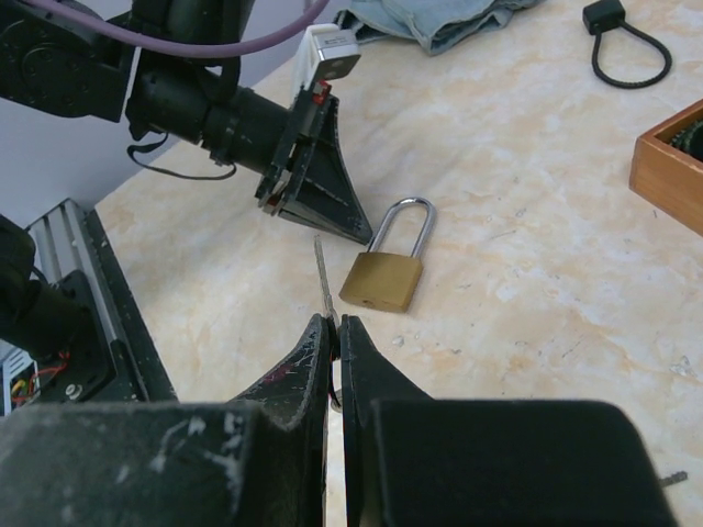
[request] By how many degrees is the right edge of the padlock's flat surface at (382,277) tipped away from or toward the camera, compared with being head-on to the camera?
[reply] toward by 20°
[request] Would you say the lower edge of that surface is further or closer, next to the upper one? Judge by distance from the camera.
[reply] closer
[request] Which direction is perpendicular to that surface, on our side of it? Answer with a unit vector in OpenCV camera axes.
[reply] [-0.34, -0.60, -0.72]
